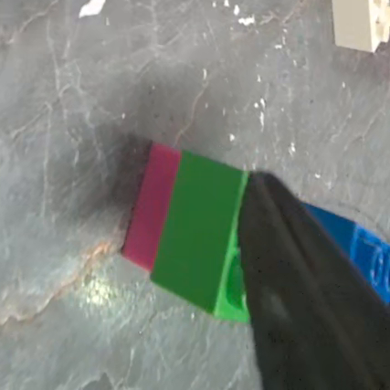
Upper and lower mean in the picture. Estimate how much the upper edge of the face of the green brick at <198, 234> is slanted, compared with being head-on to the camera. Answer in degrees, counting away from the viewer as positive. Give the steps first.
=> Normal (right, down, forward): x=-0.44, y=-0.06, z=-0.89
Result: 1
